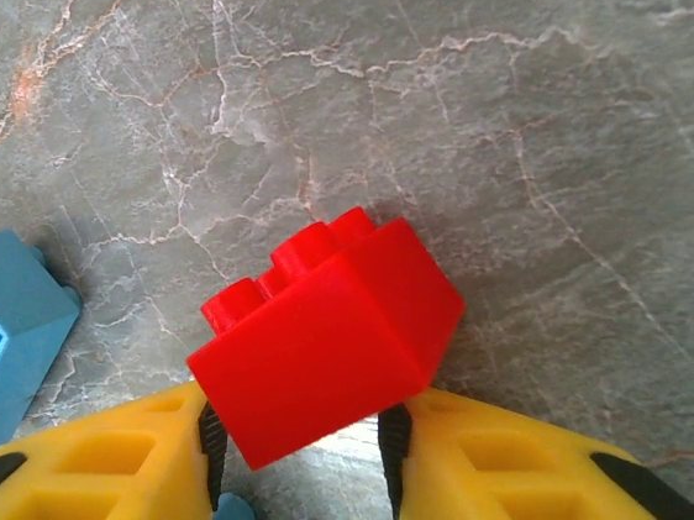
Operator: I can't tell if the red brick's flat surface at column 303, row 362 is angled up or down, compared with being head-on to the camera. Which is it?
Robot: down
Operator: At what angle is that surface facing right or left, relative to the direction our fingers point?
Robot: 21° left
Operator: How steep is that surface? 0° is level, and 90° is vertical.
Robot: 6°
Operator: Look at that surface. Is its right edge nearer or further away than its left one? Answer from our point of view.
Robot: nearer
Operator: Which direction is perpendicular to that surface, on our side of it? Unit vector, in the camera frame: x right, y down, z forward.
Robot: [-0.26, 0.27, -0.93]
